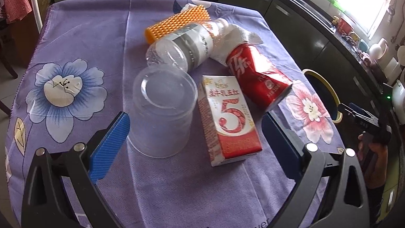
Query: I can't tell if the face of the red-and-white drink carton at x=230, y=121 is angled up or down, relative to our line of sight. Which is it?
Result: up
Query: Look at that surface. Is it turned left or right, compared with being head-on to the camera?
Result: right
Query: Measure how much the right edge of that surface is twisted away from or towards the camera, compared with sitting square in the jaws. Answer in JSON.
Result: {"direction": "away", "degrees": 12}
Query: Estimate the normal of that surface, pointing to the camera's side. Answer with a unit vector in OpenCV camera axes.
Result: (0.26, -0.50, -0.83)
